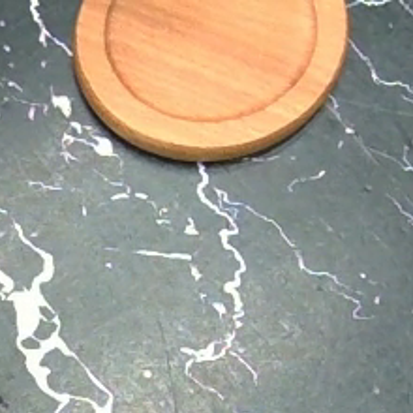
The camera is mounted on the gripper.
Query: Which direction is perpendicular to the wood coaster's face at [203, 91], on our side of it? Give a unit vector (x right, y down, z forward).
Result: (0.14, -0.45, -0.88)
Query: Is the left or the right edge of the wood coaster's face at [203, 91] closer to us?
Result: the left edge
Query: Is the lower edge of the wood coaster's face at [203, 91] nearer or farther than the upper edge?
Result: nearer
